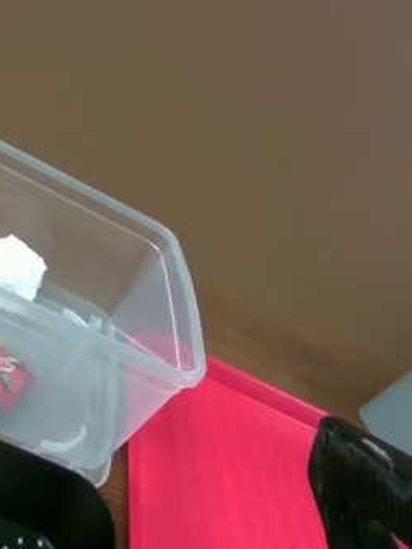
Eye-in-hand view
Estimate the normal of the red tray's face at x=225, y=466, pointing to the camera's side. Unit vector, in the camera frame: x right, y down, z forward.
(0.54, -0.77, -0.34)
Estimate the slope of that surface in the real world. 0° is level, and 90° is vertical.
1 degree
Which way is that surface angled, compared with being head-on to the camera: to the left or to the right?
to the right
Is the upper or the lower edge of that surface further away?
the upper edge
